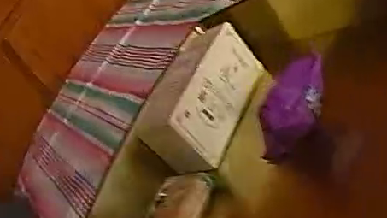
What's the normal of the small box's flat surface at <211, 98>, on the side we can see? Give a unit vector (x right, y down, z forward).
x=0.56, y=-0.22, z=-0.80
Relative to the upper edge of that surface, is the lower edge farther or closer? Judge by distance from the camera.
closer
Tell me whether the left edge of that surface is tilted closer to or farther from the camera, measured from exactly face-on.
closer
